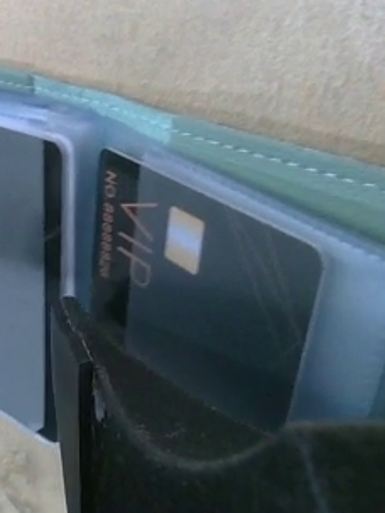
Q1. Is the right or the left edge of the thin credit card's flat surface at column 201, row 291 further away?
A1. left

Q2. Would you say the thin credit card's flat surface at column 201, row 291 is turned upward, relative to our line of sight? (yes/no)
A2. no

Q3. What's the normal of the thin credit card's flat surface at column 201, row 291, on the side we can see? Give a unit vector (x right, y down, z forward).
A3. [-0.67, 0.27, -0.69]

